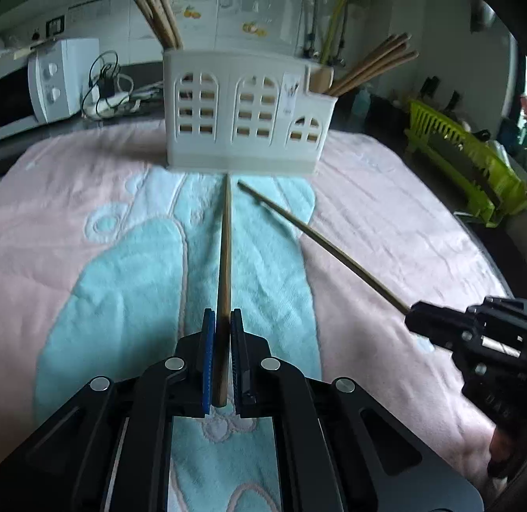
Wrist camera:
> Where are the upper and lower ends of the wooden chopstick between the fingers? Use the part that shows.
column 228, row 174 and column 219, row 407
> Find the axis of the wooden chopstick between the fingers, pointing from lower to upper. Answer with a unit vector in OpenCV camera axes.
x=-0.09, y=-0.67, z=0.74
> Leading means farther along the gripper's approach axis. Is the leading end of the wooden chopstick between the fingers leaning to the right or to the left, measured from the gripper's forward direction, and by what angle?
right by 2 deg
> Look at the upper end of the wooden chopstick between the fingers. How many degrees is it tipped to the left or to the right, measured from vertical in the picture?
right by 2 deg
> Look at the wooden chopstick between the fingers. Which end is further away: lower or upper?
upper
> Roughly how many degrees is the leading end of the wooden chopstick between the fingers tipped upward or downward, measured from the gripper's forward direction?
up by 26 deg
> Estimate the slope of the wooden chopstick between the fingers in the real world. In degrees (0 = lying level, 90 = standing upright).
7 deg
